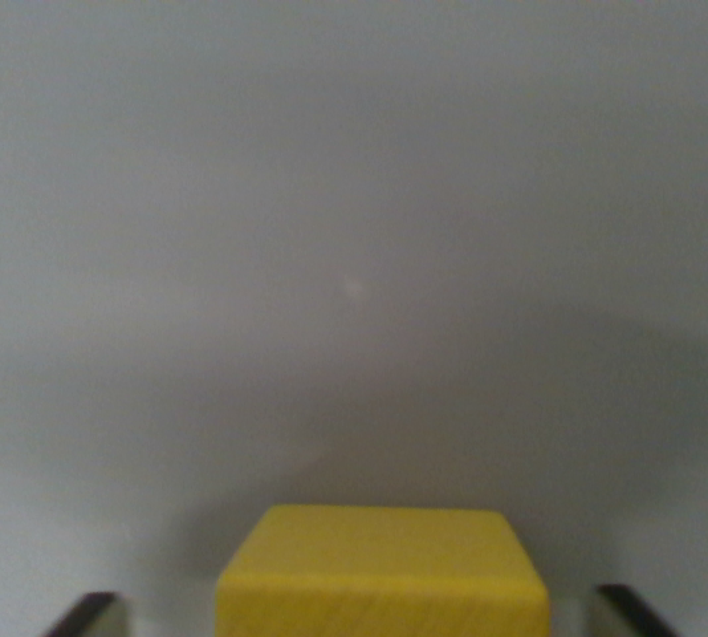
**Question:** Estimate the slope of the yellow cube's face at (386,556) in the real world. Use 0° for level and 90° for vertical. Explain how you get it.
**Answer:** Normal (right, down, forward): x=0.05, y=-1.00, z=-0.03
Up: x=-0.04, y=-0.01, z=-1.00
Result: 88°

